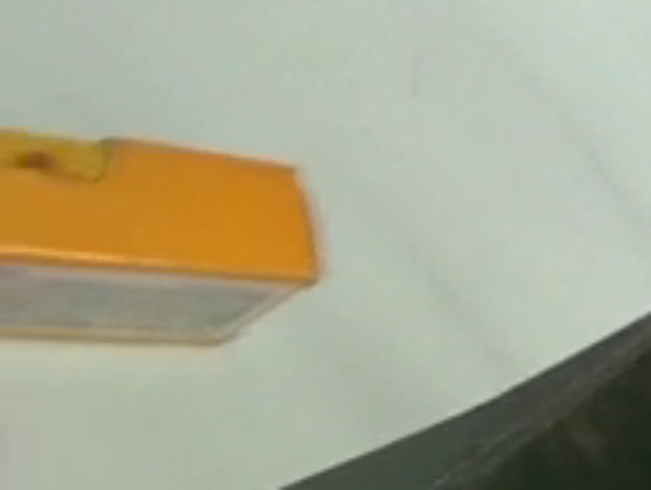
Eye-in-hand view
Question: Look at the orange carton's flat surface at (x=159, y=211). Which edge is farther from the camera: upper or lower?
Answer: Upper.

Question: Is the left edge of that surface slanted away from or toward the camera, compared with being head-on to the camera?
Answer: Toward.

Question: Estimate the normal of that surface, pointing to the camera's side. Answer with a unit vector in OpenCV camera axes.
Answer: [0.58, -0.40, -0.71]

